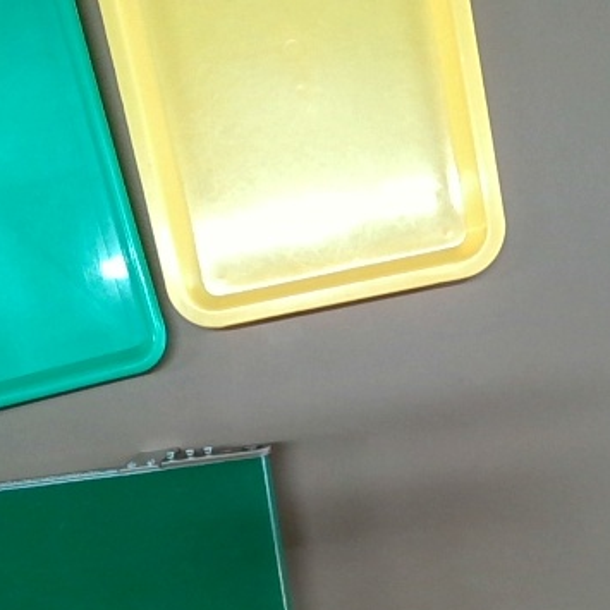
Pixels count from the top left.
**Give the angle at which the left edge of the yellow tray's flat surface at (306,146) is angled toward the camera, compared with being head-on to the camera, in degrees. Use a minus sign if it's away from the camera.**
-3

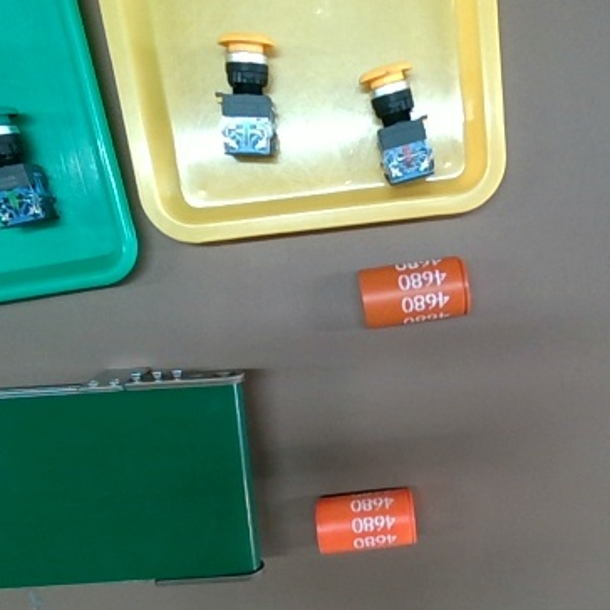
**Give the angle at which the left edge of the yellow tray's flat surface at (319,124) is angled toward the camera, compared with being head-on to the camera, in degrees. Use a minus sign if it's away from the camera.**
-3

